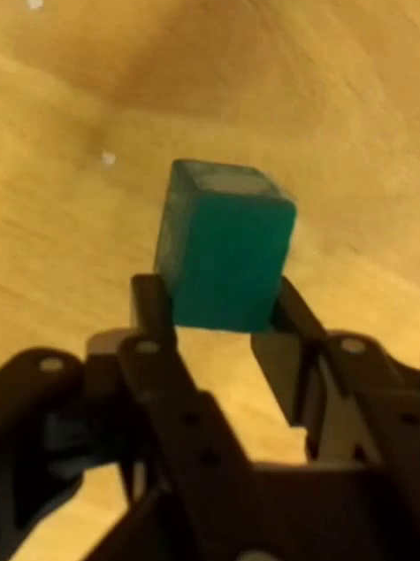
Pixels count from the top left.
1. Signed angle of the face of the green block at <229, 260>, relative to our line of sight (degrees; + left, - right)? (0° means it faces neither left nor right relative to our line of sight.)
-14
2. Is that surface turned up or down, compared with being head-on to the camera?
down
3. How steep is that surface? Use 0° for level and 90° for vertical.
13 degrees
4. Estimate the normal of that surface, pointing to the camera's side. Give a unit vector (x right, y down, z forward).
[0.20, 0.35, -0.92]
